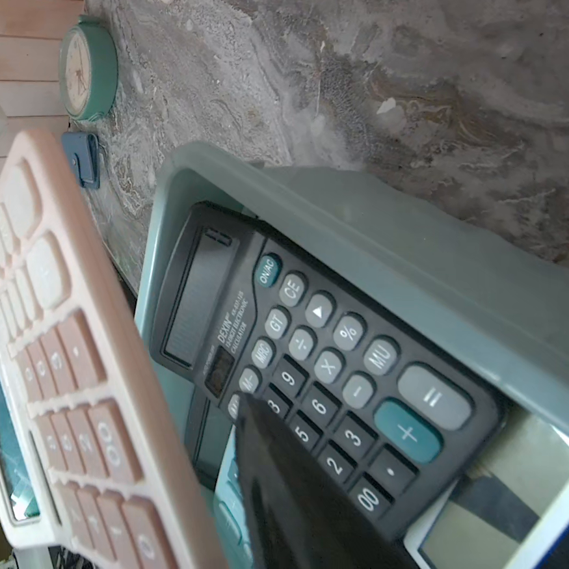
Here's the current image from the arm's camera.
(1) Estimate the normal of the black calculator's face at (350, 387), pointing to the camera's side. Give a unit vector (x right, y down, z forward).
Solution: (-0.51, 0.37, -0.78)
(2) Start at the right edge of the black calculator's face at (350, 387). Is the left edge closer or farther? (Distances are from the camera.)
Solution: Farther.
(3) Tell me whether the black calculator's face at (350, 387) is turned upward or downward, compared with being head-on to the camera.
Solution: Down.
